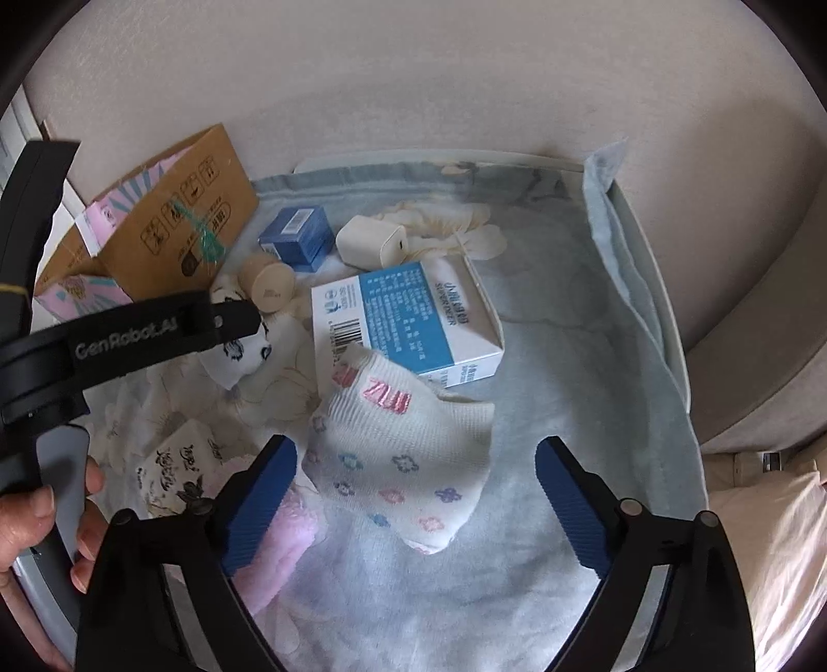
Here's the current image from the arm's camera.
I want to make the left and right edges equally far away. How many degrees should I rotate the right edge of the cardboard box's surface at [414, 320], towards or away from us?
Turn it 6° away from us.

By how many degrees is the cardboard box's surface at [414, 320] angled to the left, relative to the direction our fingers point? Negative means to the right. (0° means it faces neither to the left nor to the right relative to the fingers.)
7

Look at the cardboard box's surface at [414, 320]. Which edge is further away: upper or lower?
The upper edge.

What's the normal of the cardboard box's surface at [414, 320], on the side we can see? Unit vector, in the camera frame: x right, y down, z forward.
(-0.09, -0.50, -0.86)

